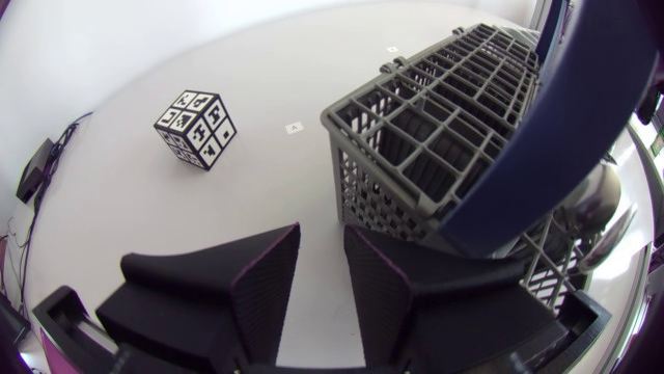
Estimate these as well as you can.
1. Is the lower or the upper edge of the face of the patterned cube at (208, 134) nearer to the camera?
the upper edge
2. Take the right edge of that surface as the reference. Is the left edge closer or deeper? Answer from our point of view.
closer
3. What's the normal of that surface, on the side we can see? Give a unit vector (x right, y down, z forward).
(0.93, 0.29, -0.24)
